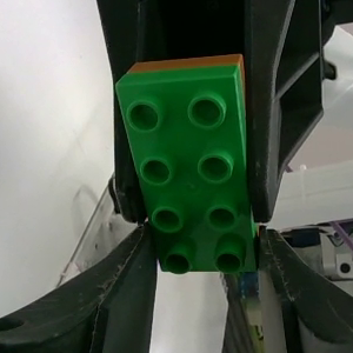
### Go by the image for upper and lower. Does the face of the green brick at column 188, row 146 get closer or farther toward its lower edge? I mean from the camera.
farther

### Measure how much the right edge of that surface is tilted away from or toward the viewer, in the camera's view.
toward the viewer by 8°

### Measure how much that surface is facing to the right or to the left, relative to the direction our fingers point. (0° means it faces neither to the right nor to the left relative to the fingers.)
to the left by 3°

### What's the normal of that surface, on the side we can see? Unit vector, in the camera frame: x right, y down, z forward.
(-0.14, 0.45, -0.88)

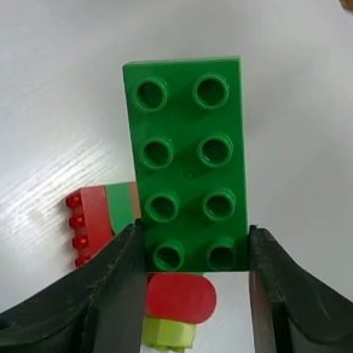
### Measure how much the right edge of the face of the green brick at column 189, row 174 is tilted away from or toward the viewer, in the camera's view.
toward the viewer by 5°

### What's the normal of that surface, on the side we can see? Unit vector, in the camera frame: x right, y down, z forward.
(-0.12, 0.30, -0.95)

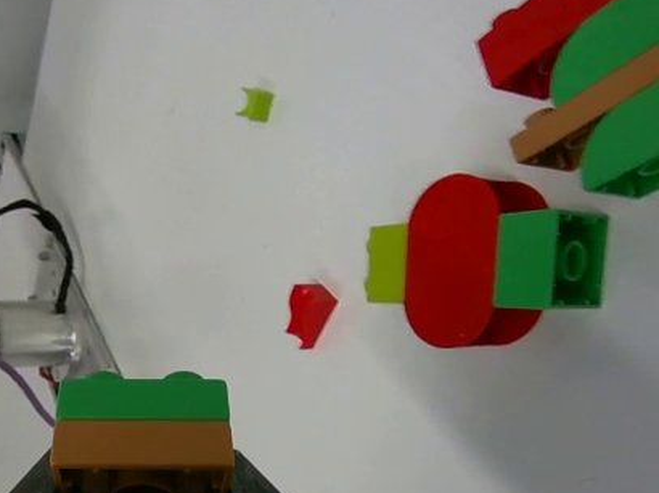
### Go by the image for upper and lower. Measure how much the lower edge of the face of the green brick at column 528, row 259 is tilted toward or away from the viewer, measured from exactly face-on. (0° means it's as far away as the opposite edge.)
toward the viewer by 4°

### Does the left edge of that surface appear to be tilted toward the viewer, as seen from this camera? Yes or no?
no

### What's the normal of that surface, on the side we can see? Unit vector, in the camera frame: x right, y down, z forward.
(-0.70, -0.06, -0.71)

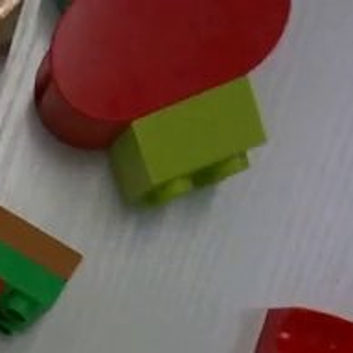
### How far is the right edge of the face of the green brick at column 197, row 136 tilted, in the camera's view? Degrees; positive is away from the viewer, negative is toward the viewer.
18

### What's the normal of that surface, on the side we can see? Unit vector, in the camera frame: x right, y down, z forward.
(0.29, -0.14, -0.94)

